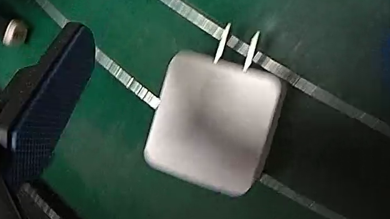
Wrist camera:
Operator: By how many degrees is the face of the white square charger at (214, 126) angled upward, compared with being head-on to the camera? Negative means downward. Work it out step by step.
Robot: Normal (right, down, forward): x=-0.32, y=0.08, z=-0.94
Result: -7
